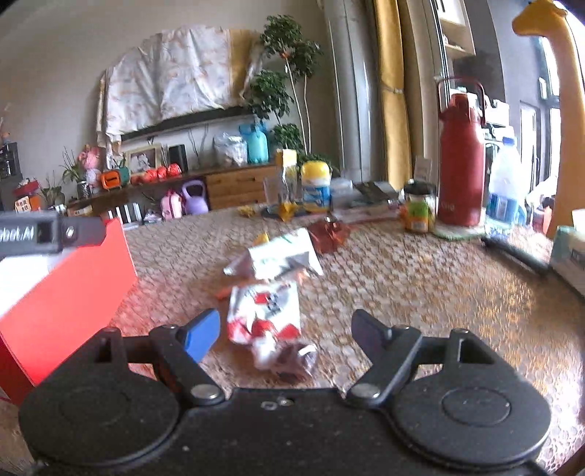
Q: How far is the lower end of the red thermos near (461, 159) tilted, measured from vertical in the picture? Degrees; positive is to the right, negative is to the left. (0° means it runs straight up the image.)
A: 1
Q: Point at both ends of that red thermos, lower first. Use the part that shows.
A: (458, 226) and (457, 93)
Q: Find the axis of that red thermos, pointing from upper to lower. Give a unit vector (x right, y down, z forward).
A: (0.07, 0.95, 0.29)
